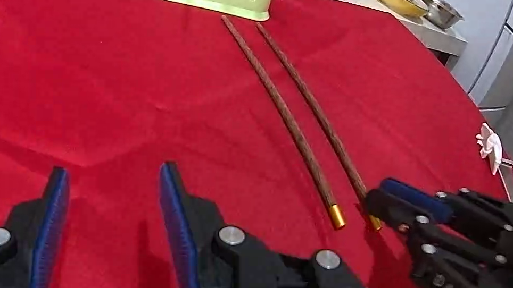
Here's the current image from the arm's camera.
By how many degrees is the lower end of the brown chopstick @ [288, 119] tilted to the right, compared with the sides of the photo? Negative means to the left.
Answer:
29
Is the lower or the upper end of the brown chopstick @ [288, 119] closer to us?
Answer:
Lower
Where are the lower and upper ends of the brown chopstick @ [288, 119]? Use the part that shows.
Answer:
[341, 228] and [223, 15]
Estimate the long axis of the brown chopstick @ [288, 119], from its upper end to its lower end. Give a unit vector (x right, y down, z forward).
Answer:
[0.36, 0.77, -0.54]
